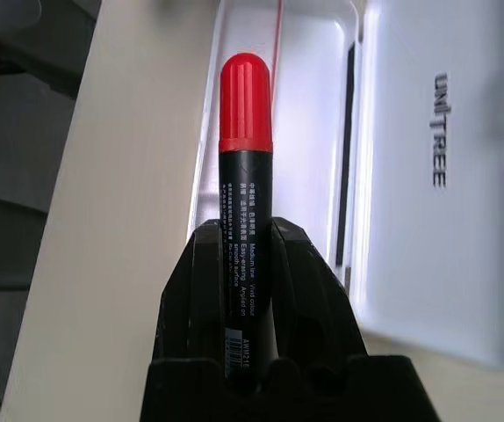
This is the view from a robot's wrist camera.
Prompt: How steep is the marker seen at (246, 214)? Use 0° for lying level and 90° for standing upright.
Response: 4 degrees

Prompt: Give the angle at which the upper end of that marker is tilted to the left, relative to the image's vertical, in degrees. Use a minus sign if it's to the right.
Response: 1

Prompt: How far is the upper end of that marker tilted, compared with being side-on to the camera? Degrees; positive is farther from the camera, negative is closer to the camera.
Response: 5

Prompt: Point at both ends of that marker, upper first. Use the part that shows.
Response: (243, 53) and (248, 376)

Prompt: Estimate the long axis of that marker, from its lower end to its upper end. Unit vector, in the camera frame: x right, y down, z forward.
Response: [-0.02, -1.00, 0.08]

